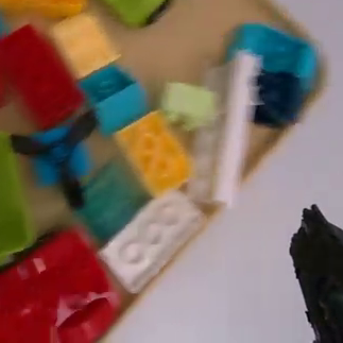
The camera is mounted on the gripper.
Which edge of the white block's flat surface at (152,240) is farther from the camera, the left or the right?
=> right
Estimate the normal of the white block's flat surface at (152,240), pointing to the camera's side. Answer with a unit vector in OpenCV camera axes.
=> (0.34, -0.04, -0.94)
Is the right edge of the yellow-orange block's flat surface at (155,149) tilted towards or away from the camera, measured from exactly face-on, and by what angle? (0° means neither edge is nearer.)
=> 15° away
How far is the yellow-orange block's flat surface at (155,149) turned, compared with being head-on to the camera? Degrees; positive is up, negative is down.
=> 6
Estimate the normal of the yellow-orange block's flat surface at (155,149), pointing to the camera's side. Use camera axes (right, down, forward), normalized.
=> (0.30, -0.05, -0.95)
